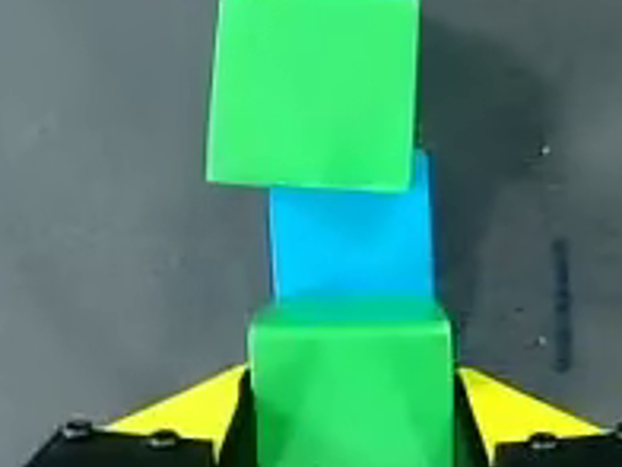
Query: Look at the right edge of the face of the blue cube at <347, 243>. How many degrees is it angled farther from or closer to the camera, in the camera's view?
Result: Closer to the camera by 3 deg
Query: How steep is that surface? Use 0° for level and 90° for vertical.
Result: 0 deg
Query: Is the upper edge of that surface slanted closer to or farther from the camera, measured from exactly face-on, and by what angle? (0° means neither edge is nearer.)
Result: Closer to the camera by 6 deg
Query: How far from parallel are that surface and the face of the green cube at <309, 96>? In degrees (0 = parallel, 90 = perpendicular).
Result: 1 deg
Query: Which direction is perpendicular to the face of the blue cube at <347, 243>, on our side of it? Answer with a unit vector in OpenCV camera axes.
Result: [-0.11, 0.08, -0.99]
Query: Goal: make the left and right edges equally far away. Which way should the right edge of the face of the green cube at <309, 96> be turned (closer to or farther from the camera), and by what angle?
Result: Turn it farther from the camera by 5 deg
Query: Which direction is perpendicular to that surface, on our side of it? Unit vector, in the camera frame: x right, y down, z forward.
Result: [-0.09, 0.09, -0.99]
